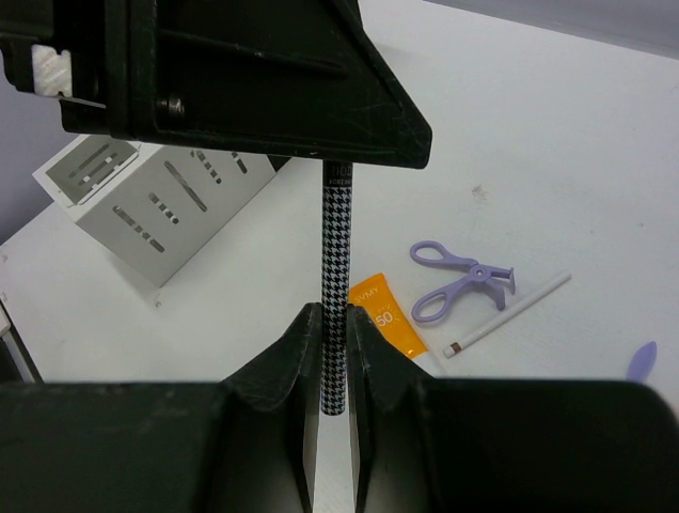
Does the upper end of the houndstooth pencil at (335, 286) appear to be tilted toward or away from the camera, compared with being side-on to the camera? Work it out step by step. Ends: upper (339, 162); lower (331, 415)
Axis, lower to upper (right, down, forward): x=0.03, y=-0.99, z=-0.11
Result: toward the camera
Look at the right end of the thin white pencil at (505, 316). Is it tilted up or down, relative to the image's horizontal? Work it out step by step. Ends: right (569, 273); left (445, 356)
Result: up
